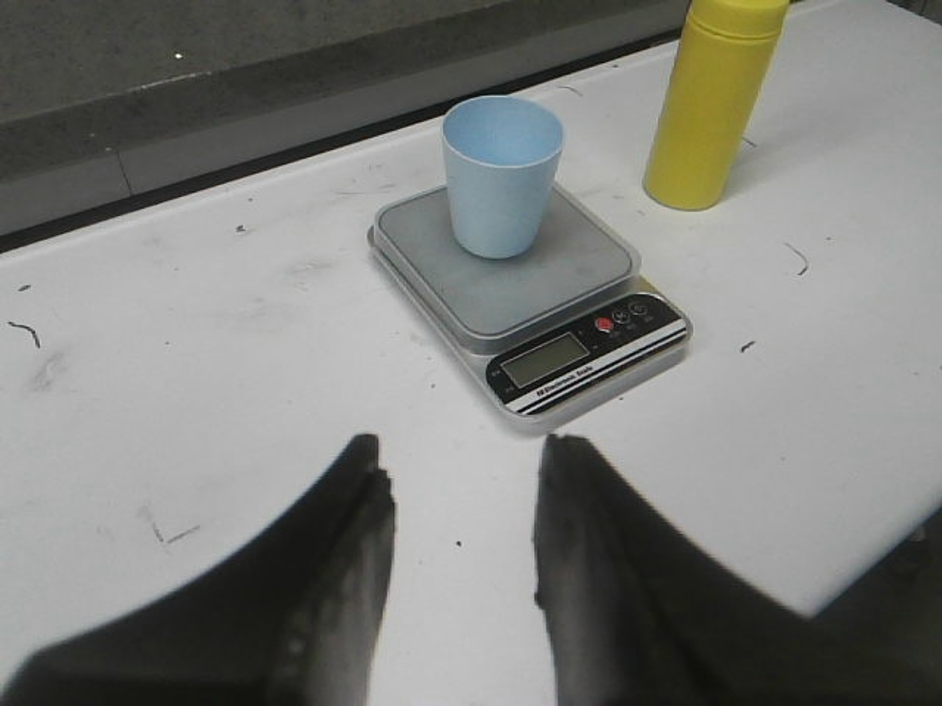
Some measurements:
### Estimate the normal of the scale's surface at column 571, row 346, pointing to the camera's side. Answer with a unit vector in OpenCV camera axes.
[0.12, -0.57, -0.81]

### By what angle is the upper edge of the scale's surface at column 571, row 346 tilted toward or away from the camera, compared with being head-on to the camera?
away by 37 deg

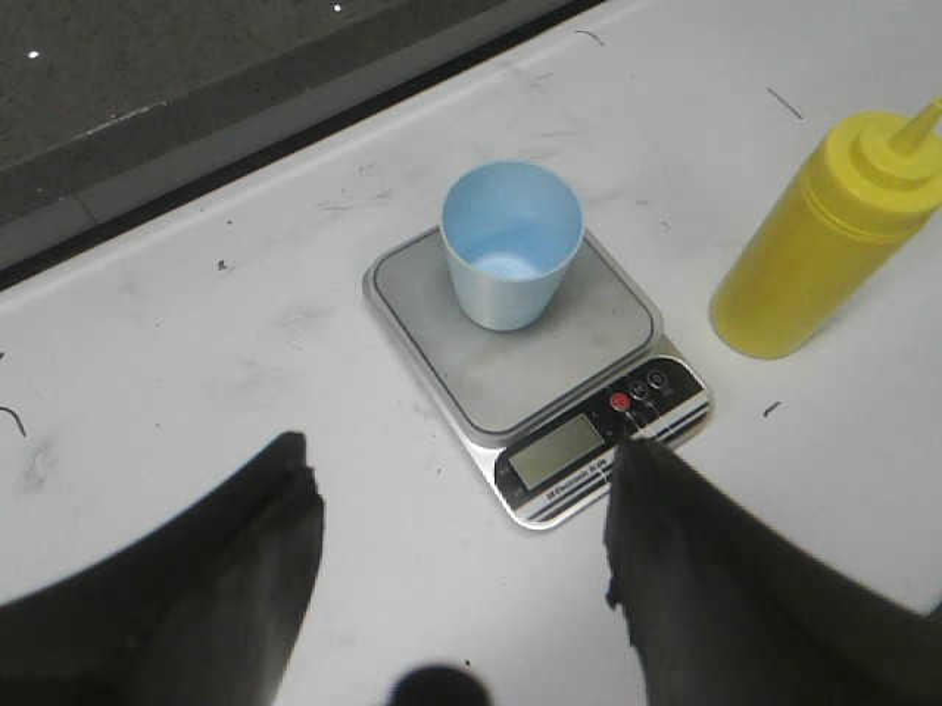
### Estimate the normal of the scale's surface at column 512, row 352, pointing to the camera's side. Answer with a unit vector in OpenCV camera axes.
[0.05, -0.39, -0.92]

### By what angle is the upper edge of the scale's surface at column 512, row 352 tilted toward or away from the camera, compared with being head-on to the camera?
away by 23 deg

